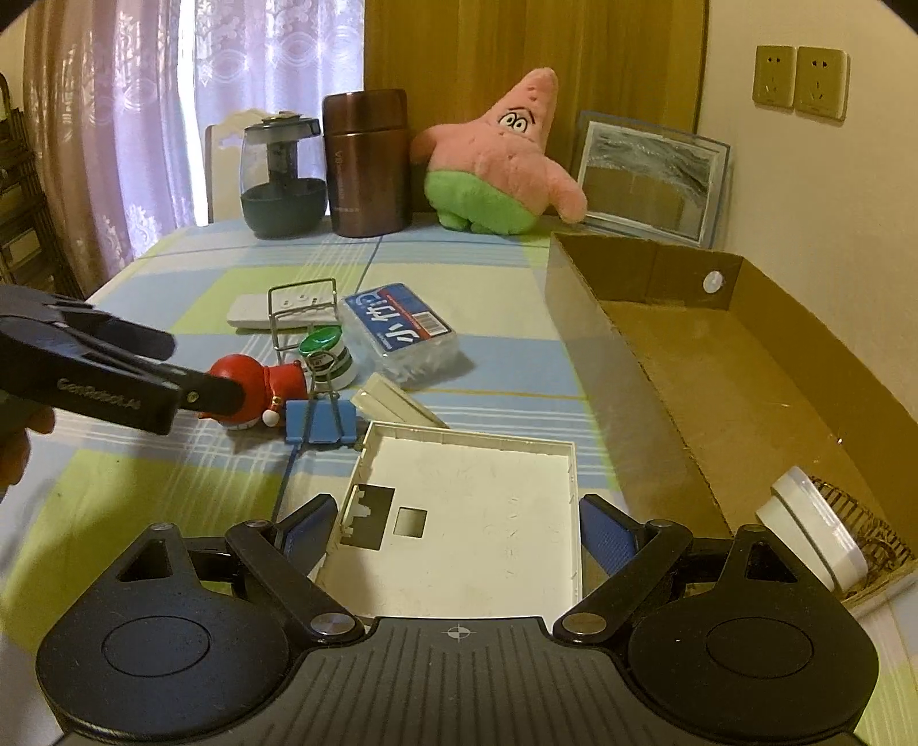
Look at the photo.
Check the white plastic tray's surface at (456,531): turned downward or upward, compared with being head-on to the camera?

Up

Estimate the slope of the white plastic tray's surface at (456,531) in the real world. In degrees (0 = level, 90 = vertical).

6 degrees

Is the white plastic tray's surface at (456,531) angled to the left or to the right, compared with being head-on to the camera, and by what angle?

Right by 1 degree

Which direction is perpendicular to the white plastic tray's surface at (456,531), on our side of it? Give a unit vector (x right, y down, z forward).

x=0.02, y=-0.74, z=-0.67

